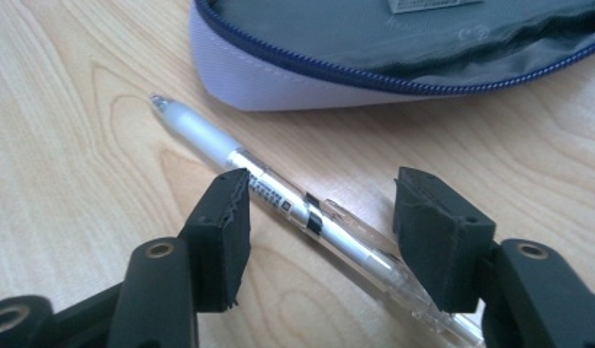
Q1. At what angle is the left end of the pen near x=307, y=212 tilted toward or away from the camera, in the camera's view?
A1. Away from the camera by 19 deg.

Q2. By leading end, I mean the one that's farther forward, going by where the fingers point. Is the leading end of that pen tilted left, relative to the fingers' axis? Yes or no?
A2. Yes.

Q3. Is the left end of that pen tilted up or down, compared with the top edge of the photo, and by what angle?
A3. Up by 38 deg.

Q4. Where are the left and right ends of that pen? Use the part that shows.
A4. x=154, y=94 and x=480, y=347

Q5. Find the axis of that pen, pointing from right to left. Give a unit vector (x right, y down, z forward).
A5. x=-0.76, y=-0.56, z=0.32

